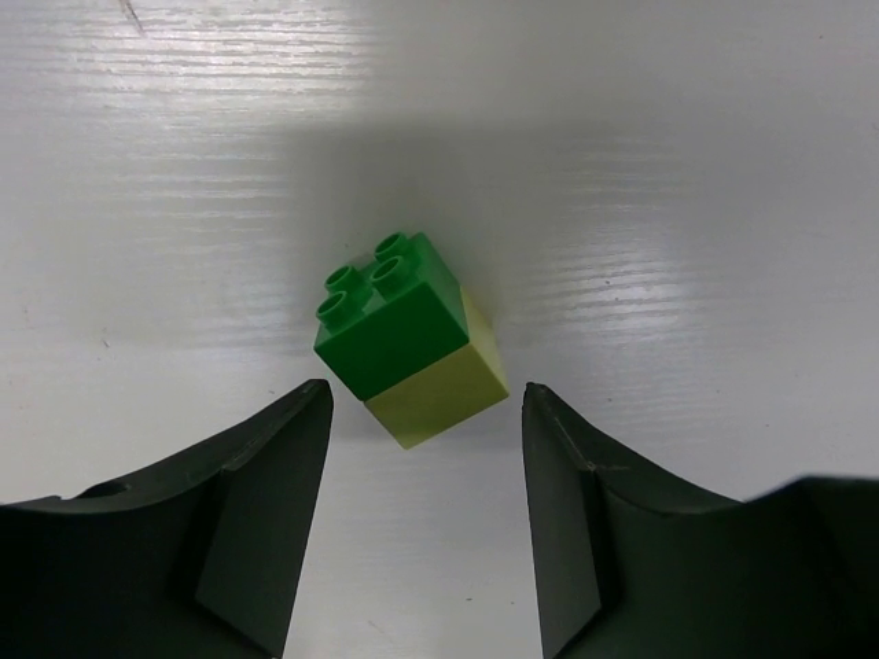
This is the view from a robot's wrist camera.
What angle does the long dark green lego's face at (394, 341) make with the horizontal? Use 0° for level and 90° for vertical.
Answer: 1 degree
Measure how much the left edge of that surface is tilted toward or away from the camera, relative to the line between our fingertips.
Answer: 3 degrees toward
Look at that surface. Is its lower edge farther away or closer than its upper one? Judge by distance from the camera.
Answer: Farther away
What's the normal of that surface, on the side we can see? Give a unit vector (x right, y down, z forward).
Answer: [0.04, 0.48, -0.87]
